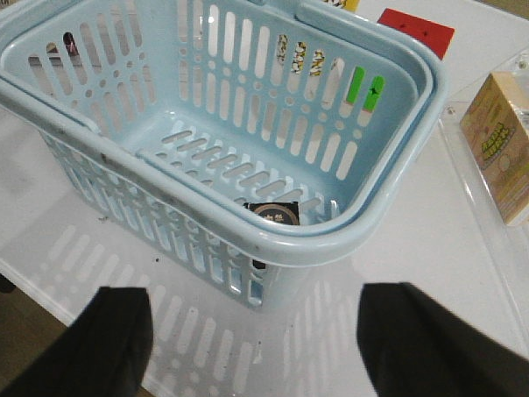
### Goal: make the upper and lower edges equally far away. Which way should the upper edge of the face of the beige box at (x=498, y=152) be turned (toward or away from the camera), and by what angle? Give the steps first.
Normal (right, down, forward): (-0.99, -0.02, -0.13)
Result: turn it 5° toward the camera

